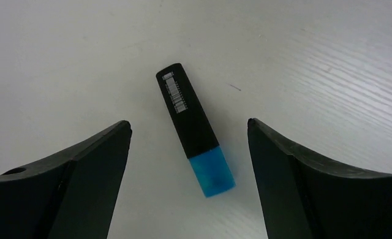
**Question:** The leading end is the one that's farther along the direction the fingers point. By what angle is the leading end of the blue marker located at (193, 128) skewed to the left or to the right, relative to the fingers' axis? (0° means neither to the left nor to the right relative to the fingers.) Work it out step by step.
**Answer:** Ends: upper (166, 67); lower (221, 192)
Axis, lower to upper (right, down, forward): (-0.40, -0.91, 0.04)
Fingers: (0.00, -0.83, 0.56)
Result: To the left by 27°.

